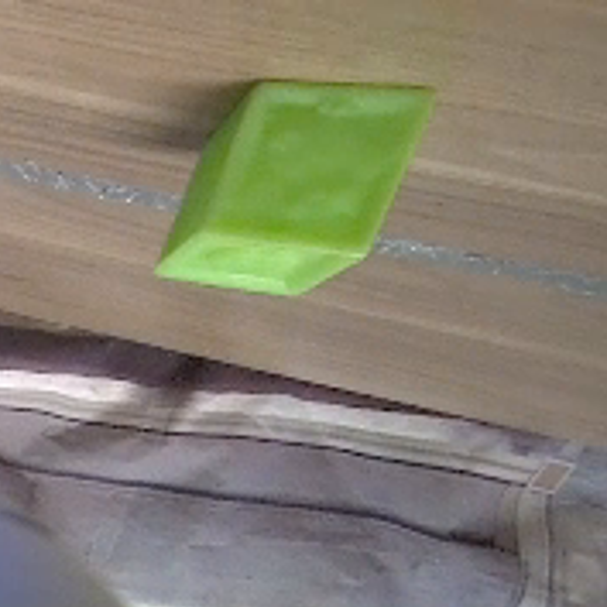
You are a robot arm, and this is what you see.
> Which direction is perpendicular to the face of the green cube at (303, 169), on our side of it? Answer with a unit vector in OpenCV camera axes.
x=0.28, y=-0.16, z=-0.94
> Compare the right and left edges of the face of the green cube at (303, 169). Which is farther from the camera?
Right
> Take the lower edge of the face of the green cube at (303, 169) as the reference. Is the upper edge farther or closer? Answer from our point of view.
Farther
